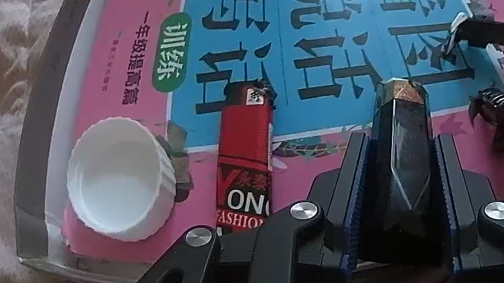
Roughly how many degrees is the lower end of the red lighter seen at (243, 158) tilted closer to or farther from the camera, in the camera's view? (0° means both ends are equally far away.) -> 21° closer
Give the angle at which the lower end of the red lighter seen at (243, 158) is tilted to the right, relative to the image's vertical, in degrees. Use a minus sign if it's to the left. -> -1
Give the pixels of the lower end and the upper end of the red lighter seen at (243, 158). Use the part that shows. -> (245, 237) and (247, 79)
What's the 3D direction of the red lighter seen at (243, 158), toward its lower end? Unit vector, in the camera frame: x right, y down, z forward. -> x=-0.04, y=0.92, z=-0.39
